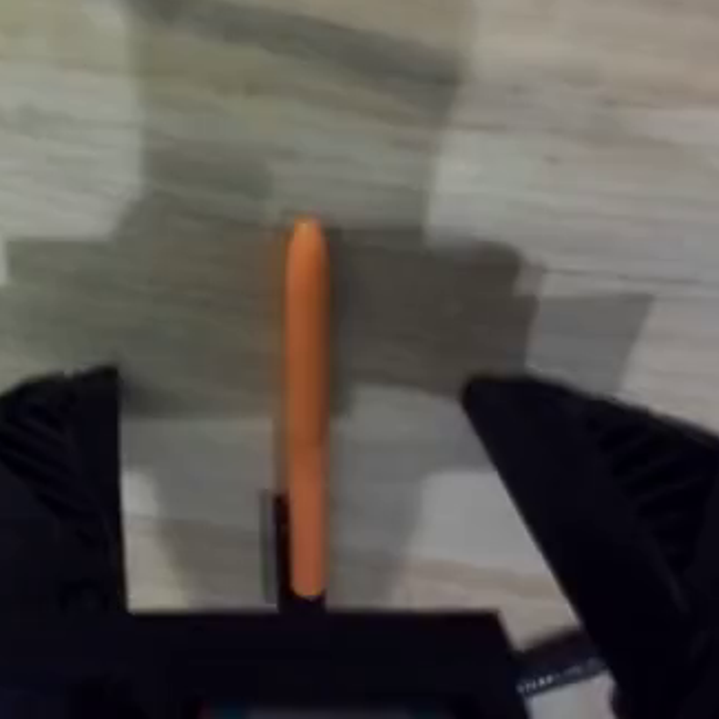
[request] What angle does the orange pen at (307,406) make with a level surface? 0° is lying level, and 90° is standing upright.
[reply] 2 degrees.
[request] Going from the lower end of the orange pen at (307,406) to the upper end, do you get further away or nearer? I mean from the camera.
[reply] Nearer.
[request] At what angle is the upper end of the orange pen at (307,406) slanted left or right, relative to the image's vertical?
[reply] 0 degrees.
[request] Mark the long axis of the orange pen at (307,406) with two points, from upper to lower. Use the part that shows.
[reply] (306,219) and (307,601)
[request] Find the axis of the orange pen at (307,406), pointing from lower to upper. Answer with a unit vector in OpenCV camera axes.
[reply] x=0.03, y=-0.88, z=-0.48
